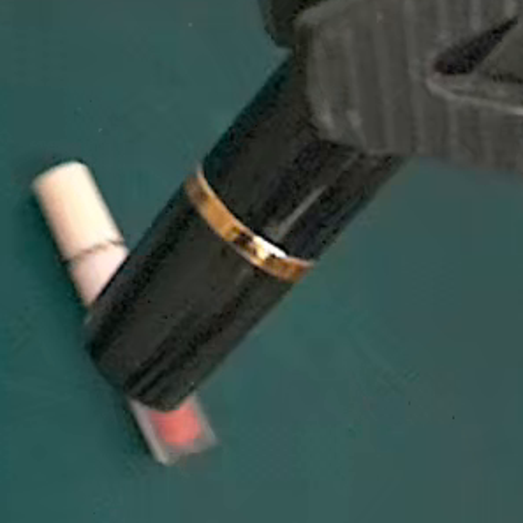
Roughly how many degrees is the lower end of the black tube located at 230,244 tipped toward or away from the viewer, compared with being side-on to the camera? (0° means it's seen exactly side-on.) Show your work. Ends: lower 116,387; upper 348,96
Axis, upper to lower (right, down, forward): (-0.56, 0.67, 0.49)
Result: away by 30°
